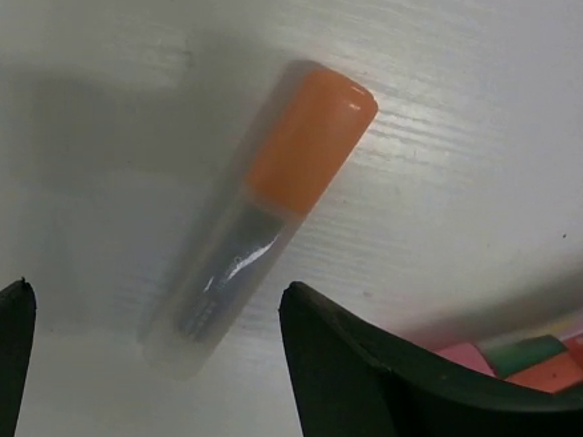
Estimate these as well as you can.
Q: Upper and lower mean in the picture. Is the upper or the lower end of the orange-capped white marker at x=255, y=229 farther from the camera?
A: The lower end
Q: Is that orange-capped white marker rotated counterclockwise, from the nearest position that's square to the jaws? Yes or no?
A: No
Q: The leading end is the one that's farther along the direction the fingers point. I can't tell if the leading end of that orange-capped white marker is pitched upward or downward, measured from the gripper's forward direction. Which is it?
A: Upward
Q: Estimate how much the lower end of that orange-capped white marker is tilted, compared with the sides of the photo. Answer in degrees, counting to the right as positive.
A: -32
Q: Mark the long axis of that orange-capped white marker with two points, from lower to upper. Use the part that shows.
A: x=164, y=372 and x=349, y=79
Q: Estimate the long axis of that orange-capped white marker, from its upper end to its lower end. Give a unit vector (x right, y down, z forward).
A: (-0.51, 0.79, 0.34)
